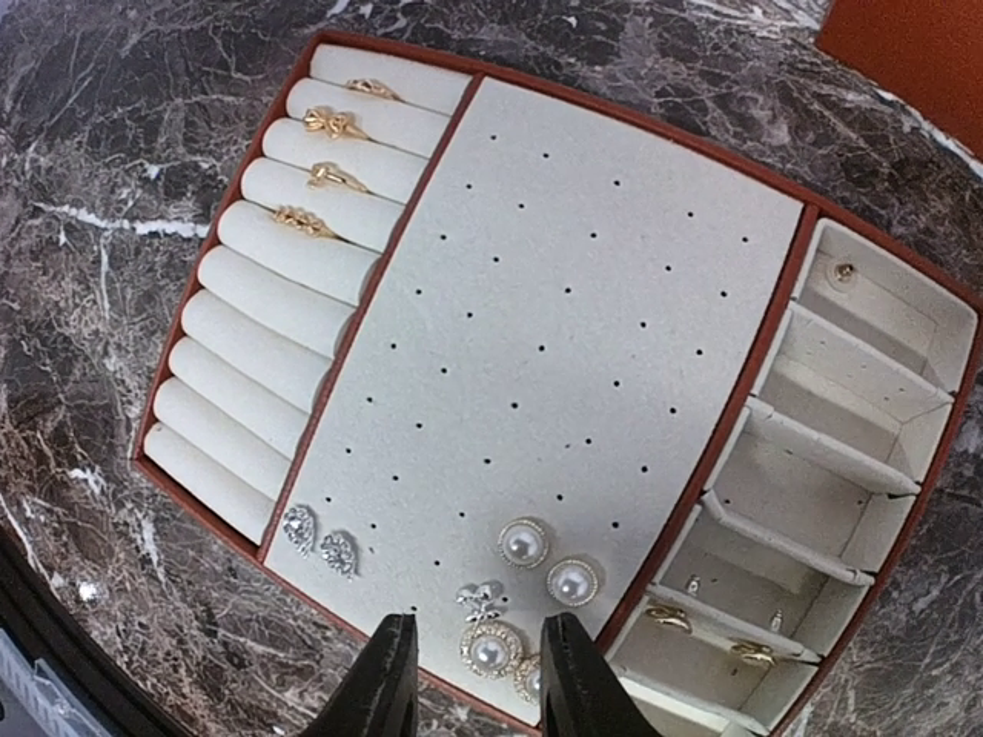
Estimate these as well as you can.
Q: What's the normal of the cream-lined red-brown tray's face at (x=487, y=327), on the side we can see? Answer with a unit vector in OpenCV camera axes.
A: x=-0.21, y=-0.05, z=-0.98
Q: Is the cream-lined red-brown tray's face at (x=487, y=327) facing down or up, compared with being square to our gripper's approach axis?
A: Up
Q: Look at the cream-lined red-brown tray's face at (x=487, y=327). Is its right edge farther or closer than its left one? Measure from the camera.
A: Closer
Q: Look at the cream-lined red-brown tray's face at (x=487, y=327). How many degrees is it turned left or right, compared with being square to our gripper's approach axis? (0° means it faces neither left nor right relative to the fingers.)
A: 15° left
